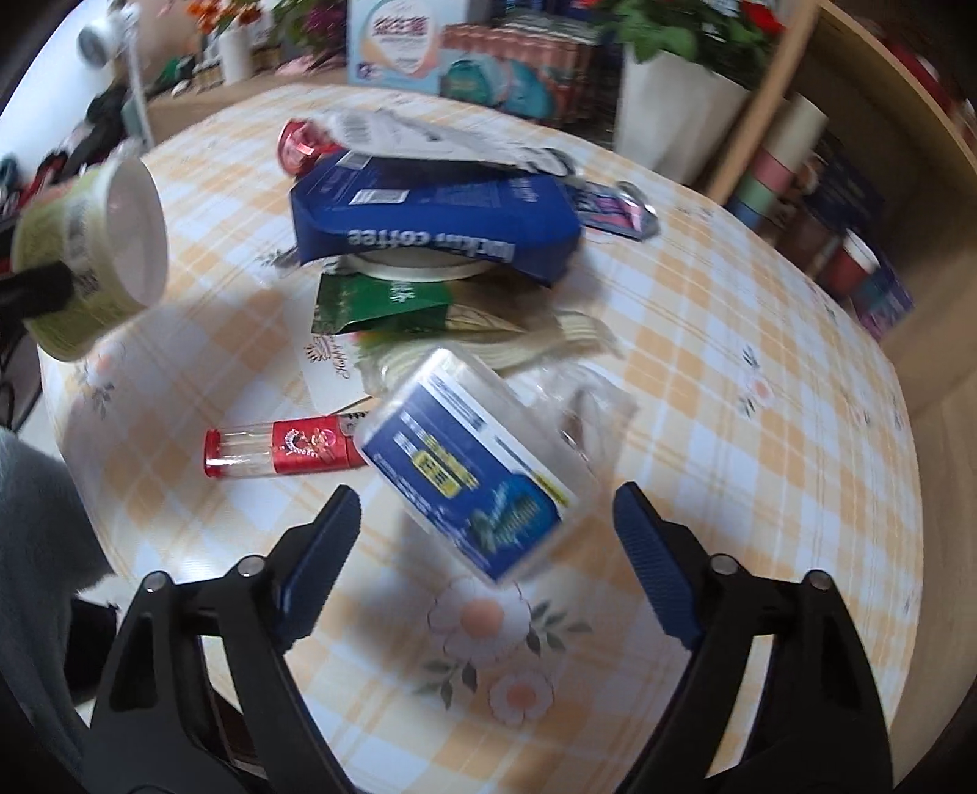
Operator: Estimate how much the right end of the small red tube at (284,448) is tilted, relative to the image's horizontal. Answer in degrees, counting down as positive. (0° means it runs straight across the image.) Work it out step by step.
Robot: Ends: right (368,439); left (202,455)
Result: -5
